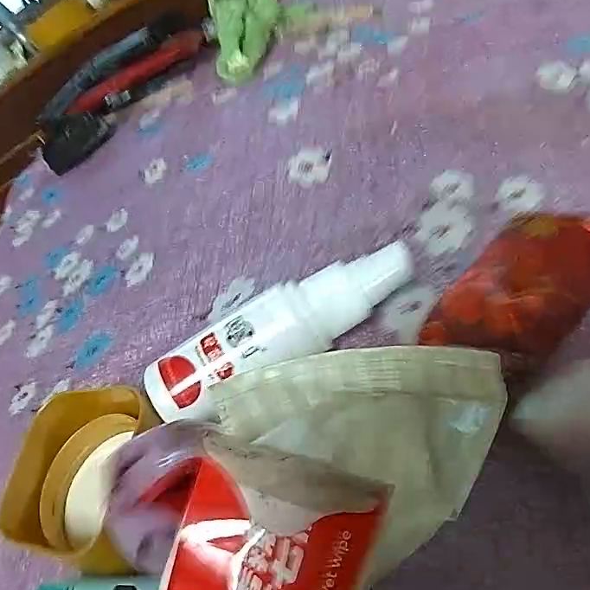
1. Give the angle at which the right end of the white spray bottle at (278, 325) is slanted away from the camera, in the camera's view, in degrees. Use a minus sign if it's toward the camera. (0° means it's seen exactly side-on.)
5
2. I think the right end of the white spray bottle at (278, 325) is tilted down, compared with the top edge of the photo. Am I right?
no
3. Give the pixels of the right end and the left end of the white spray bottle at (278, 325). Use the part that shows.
(415, 260) and (143, 395)
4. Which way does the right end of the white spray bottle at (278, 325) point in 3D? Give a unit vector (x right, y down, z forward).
x=0.89, y=-0.44, z=0.13
